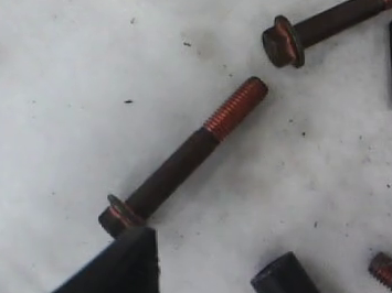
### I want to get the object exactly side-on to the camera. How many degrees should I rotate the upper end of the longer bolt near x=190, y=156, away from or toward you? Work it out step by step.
Ends: upper x=262, y=81; lower x=112, y=236
Axis, lower to upper (right, down, forward): [0.69, -0.72, 0.06]
Result: Turn it 2 deg toward me

